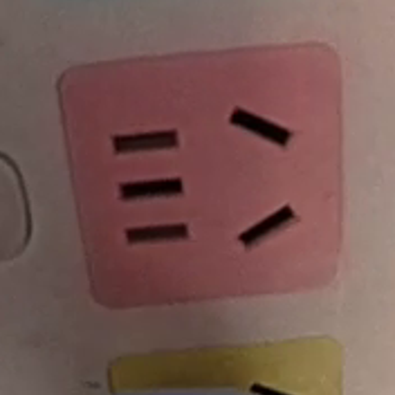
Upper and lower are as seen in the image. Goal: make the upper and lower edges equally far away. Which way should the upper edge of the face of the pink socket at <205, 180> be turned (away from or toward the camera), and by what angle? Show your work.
Normal (right, down, forward): [0.05, 0.41, -0.91]
Result: Turn it 23 deg away from the camera
